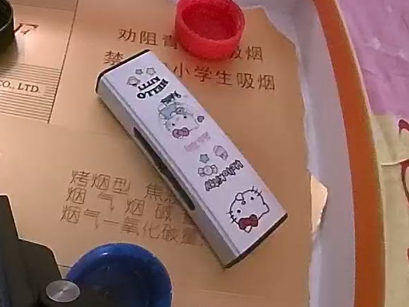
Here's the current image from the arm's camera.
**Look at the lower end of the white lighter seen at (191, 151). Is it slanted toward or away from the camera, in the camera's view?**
Toward the camera.

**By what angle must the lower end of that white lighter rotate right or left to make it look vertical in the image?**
Turn it 36° left.

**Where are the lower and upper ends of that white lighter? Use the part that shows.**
(257, 248) and (117, 58)

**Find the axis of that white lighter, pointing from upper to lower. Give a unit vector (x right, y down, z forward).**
[0.61, 0.77, -0.20]

